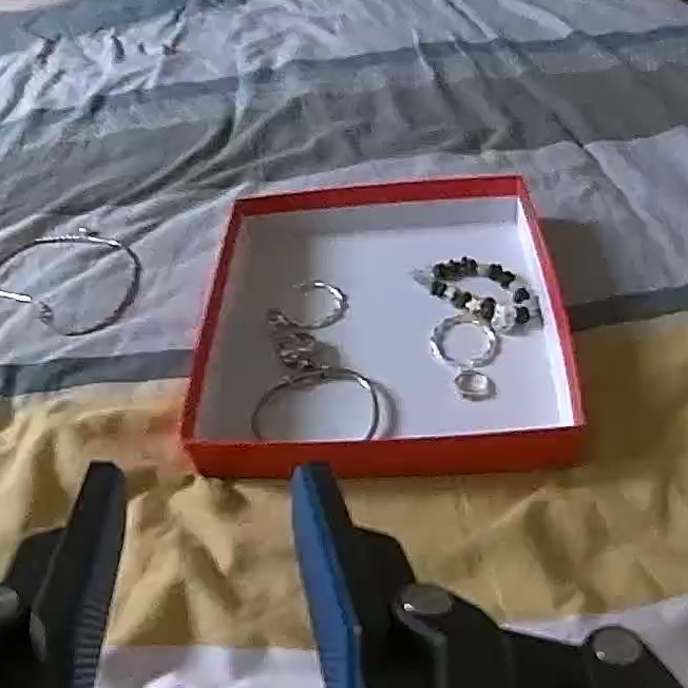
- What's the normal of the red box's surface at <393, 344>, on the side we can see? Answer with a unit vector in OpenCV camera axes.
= [-0.09, -0.65, -0.76]
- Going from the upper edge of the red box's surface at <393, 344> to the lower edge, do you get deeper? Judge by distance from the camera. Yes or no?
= No.
